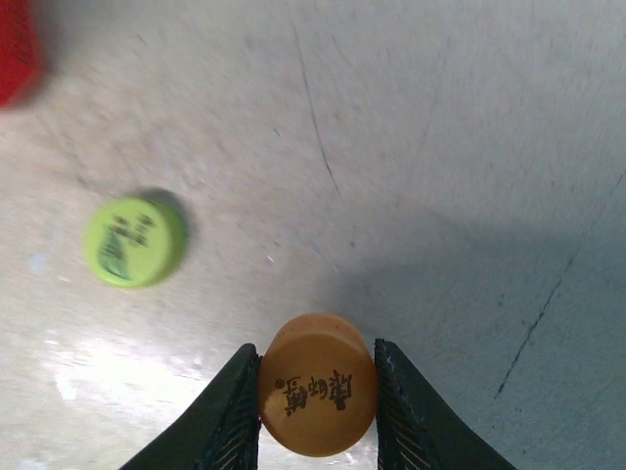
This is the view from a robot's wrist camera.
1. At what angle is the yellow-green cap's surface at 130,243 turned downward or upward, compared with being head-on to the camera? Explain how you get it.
Normal (right, down, forward): [-0.02, -0.06, -1.00]
Result: Up by 2°.
